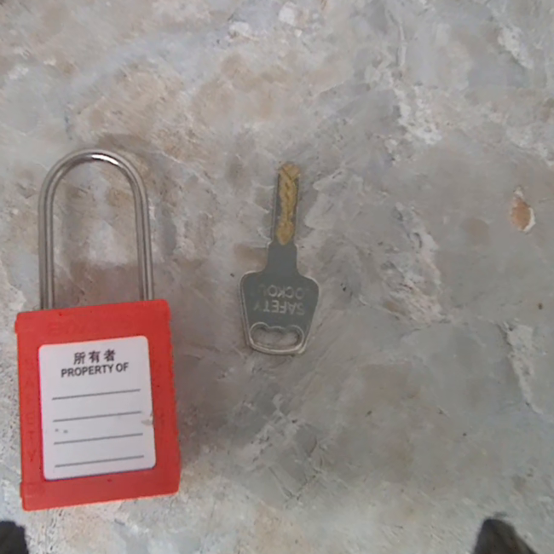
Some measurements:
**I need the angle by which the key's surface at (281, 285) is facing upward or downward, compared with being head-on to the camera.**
4 degrees up

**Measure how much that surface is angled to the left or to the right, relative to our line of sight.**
8 degrees right

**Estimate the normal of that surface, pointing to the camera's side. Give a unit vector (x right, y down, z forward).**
(0.13, -0.09, -0.99)

